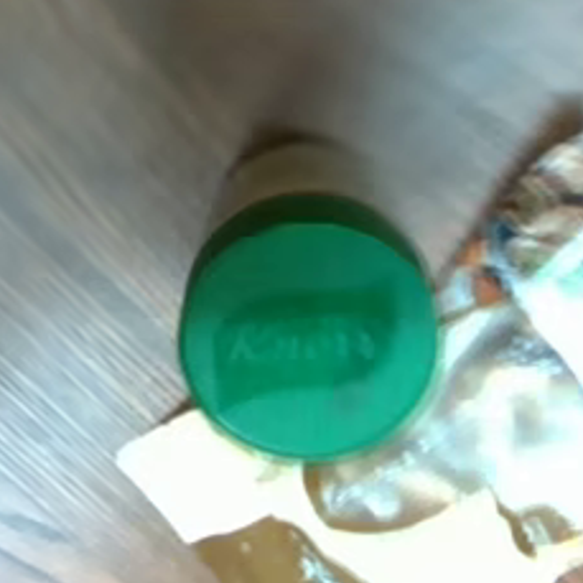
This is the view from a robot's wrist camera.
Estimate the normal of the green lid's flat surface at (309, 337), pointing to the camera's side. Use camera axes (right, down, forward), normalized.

[0.00, 0.35, -0.93]

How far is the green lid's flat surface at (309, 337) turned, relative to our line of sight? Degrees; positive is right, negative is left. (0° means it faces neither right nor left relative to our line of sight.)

1

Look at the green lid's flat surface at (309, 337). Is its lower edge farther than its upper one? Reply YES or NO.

YES

